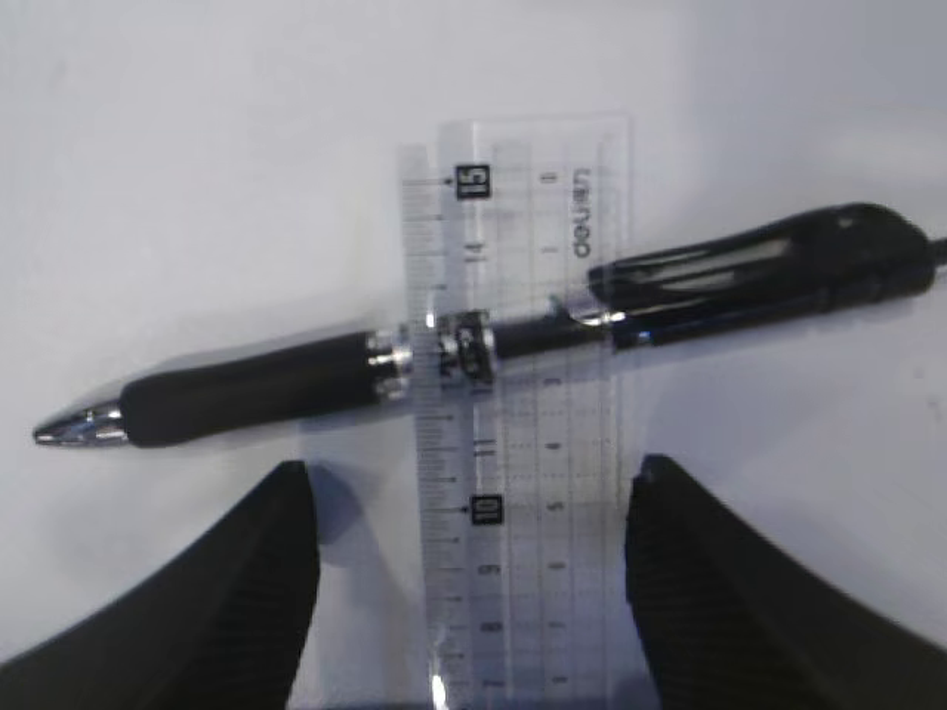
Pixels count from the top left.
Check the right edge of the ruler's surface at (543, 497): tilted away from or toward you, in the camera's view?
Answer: away from me
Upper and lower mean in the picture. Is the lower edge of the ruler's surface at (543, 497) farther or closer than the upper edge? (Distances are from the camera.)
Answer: farther
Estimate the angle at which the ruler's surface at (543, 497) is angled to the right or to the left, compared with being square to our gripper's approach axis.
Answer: 9° to the right
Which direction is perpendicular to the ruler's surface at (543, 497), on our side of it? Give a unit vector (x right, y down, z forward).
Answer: (0.18, 0.21, -0.96)
